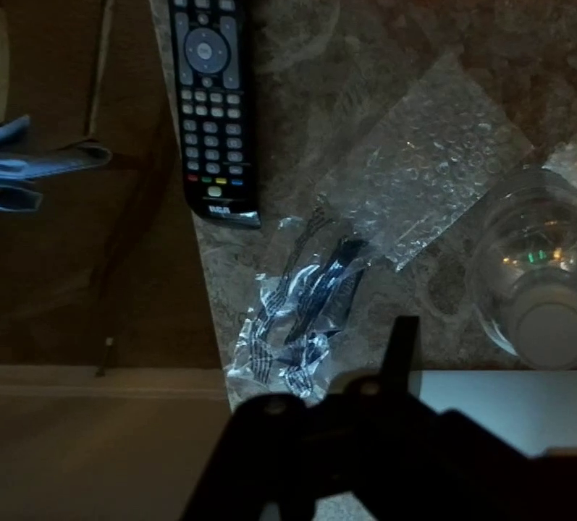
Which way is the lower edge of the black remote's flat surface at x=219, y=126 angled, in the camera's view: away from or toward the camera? away
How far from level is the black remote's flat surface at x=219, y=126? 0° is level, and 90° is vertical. 5°
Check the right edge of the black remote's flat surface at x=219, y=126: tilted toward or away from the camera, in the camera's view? toward
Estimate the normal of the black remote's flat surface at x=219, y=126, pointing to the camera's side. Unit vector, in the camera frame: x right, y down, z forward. x=-0.34, y=0.37, z=-0.87
